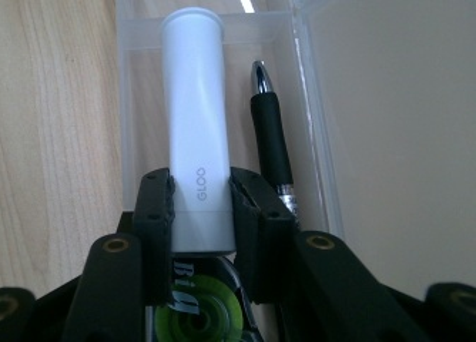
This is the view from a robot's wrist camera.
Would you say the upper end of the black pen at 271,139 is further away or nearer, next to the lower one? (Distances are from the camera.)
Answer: further away
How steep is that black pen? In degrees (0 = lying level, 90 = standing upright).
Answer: 3 deg
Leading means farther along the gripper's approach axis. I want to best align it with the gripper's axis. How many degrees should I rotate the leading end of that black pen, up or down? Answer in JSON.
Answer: {"turn": "down", "degrees": 60}
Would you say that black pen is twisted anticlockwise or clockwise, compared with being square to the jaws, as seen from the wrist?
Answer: anticlockwise
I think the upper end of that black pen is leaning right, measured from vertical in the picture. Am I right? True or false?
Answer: false
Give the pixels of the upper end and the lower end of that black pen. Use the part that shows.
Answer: 255,61 and 286,215
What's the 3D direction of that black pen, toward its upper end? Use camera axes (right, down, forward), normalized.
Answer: x=-0.16, y=-0.97, z=0.18
